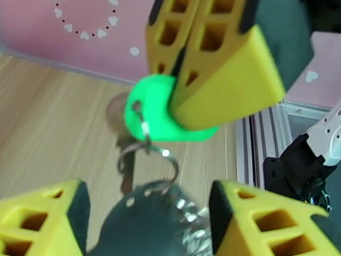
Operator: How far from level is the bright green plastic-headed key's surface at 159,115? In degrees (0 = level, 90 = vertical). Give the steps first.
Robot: Normal (right, down, forward): x=0.64, y=0.29, z=-0.71
Up: x=0.17, y=-0.68, z=-0.72
Result: 65 deg
